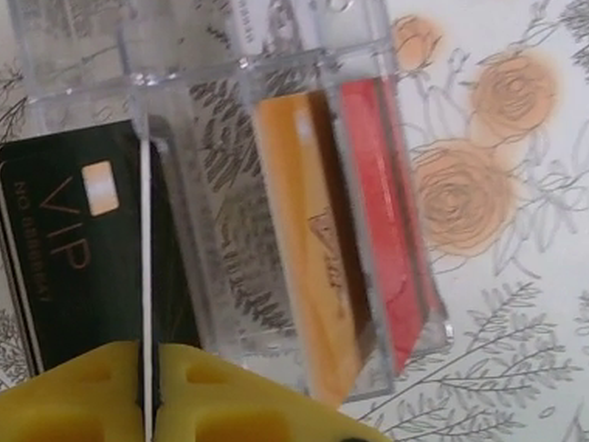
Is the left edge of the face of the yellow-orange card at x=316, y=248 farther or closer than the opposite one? Closer
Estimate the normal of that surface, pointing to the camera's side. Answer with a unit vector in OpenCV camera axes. (0.87, -0.12, -0.47)
